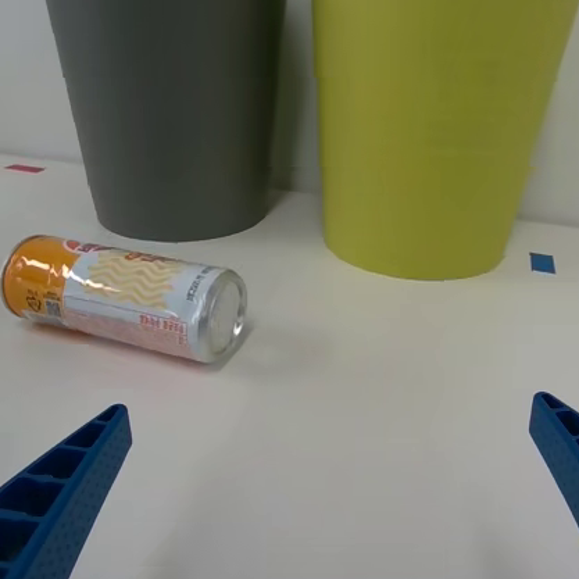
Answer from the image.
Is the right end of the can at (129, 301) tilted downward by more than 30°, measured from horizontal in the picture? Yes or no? no
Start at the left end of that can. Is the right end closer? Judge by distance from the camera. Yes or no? yes
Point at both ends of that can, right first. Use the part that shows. (241, 329) and (3, 269)
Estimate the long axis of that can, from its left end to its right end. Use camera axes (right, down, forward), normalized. x=0.93, y=0.21, z=-0.29
